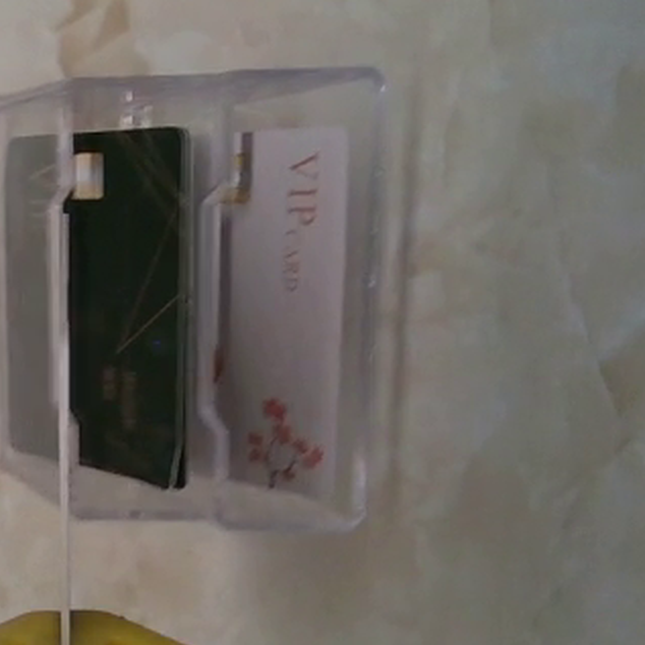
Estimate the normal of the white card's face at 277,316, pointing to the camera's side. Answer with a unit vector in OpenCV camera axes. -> (-0.27, 0.13, -0.95)
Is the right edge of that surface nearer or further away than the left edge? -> Nearer
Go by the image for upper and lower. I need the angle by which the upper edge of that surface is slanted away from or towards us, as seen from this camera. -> Towards by 8 deg
